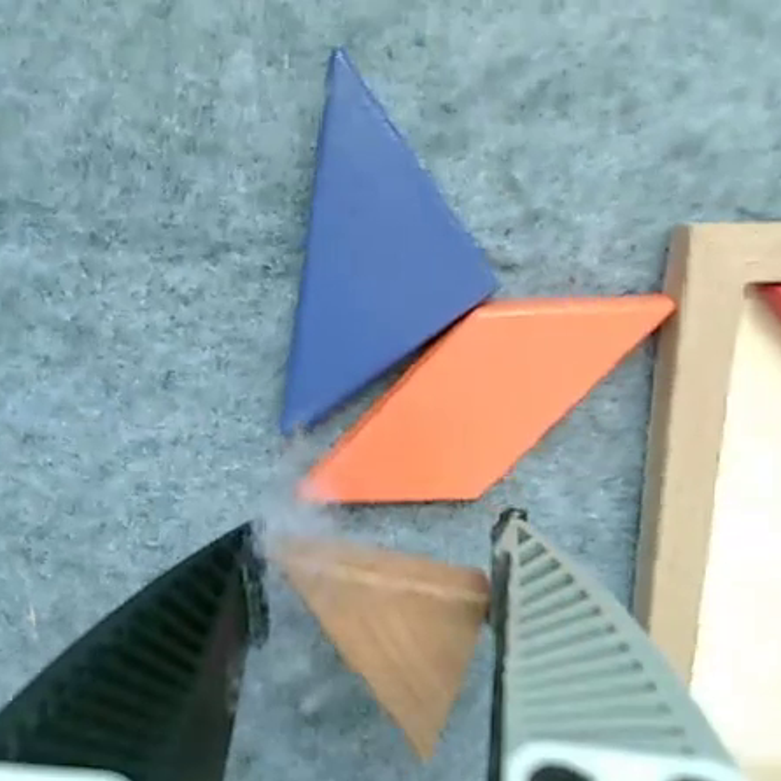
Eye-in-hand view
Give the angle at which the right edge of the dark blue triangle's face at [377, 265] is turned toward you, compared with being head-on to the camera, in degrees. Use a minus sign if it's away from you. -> -1
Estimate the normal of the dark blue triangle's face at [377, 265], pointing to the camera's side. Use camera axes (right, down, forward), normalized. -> [0.03, 0.28, -0.96]
